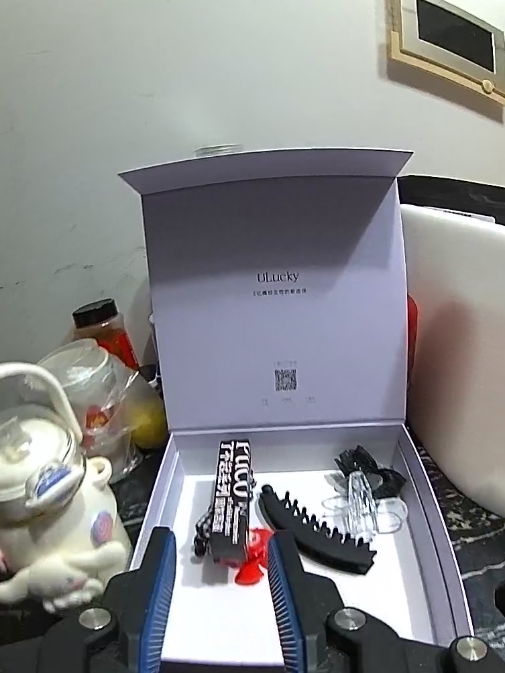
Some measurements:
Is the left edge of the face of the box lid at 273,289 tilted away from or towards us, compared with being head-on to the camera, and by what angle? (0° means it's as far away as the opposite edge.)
1 degree away from us
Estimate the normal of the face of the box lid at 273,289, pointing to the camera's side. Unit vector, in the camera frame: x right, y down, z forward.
[-0.06, 0.13, -0.99]
